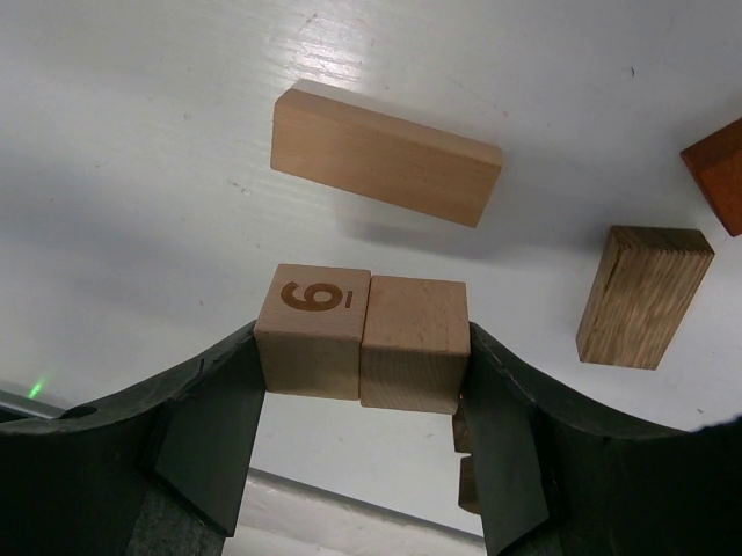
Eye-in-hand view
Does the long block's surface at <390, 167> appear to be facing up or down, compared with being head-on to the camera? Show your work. Normal (right, down, forward): (-0.19, 0.60, -0.77)
Result: Down
